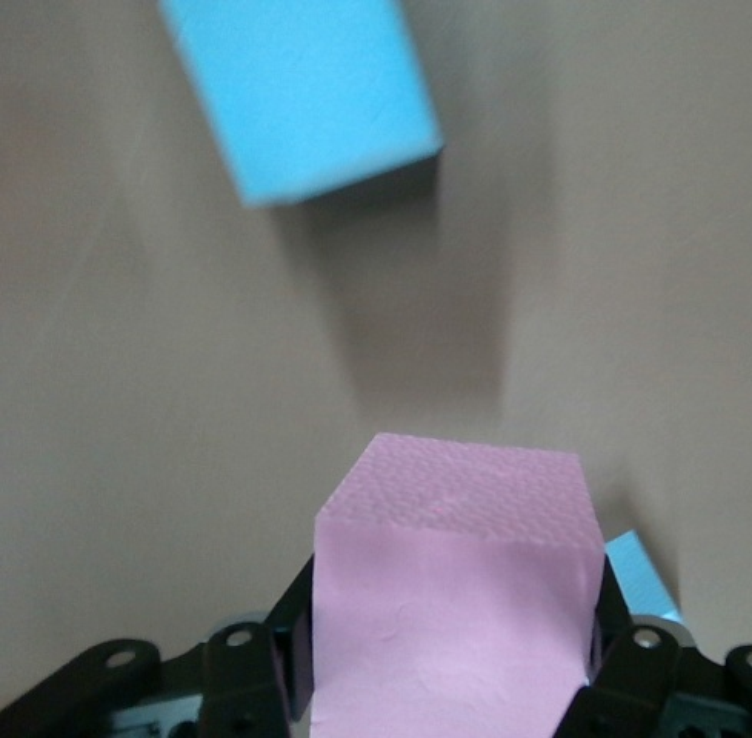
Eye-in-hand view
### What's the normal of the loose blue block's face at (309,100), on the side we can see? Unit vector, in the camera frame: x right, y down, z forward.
x=-0.12, y=0.27, z=-0.95

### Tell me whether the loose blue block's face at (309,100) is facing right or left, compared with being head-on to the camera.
Left

